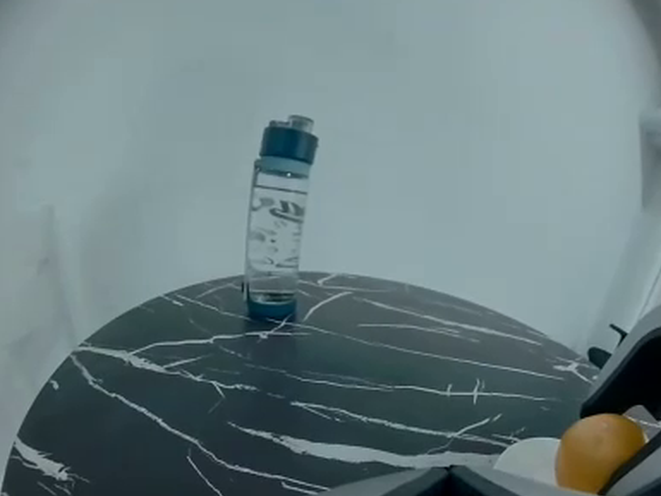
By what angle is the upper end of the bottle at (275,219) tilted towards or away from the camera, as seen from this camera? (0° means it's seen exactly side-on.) 7 degrees towards
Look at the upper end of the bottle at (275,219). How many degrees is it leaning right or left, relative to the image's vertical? 7 degrees right
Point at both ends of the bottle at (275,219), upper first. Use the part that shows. (296,114) and (269,321)
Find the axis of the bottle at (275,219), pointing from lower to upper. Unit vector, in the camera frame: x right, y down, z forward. (0.16, -0.97, -0.17)
